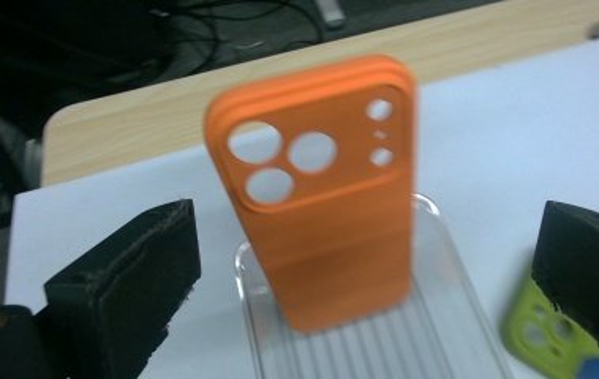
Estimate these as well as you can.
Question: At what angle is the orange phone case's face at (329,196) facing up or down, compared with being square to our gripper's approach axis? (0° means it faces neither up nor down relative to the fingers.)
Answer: Down by 22 degrees

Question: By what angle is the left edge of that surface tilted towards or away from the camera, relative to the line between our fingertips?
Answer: Towards the camera by 13 degrees

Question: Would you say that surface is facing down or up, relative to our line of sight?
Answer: Down

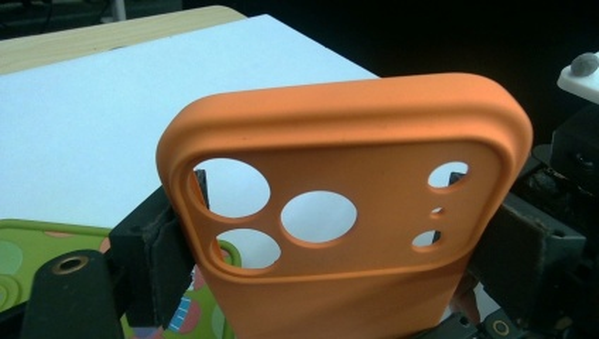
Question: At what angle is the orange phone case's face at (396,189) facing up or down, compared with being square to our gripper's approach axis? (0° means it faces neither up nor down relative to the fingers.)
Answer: Down by 20 degrees

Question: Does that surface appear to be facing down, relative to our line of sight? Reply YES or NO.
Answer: YES

